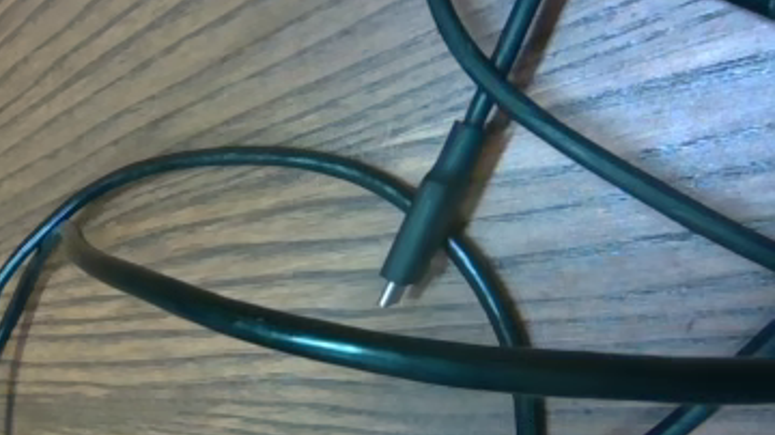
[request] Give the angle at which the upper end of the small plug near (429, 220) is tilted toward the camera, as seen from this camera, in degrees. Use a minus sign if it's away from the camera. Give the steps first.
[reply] Ends: upper (476, 125); lower (385, 308)
Axis, lower to upper (right, down, forward): x=0.39, y=-0.91, z=-0.10
Result: 5
